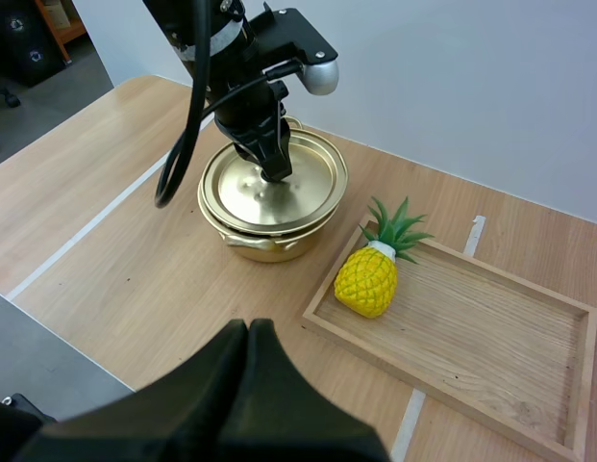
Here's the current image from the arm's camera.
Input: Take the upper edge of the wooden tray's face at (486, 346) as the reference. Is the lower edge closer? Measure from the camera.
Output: Yep
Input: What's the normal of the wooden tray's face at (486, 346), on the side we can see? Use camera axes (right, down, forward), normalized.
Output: (-0.02, -0.61, -0.79)
